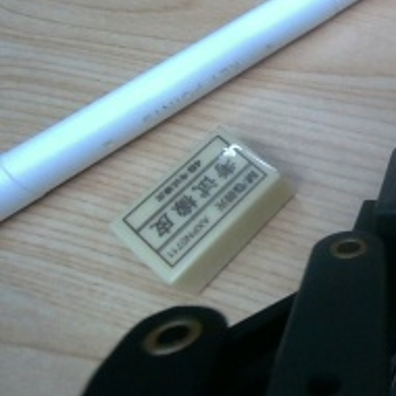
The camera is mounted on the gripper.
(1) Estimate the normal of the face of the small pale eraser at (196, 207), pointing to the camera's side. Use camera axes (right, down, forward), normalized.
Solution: x=-0.40, y=-0.35, z=-0.85
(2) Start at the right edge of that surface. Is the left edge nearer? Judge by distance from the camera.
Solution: nope
